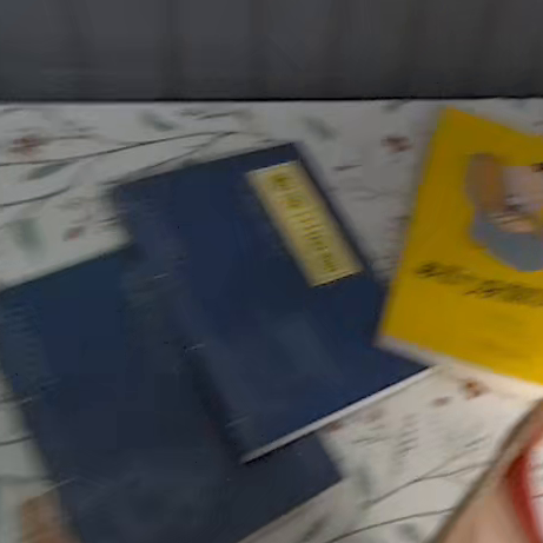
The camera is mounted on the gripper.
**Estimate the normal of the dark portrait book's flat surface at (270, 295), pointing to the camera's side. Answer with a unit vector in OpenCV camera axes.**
x=0.13, y=-0.56, z=-0.82

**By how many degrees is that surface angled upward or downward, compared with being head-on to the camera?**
Upward by 33°.

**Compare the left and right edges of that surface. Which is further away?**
The right edge.

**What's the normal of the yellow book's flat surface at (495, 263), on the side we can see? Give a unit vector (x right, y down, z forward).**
x=0.07, y=-0.56, z=-0.83

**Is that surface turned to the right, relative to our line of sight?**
Yes.

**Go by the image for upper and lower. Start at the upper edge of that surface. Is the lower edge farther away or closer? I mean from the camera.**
Closer.

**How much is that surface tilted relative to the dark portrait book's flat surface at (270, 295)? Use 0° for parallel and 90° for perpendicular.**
4°.

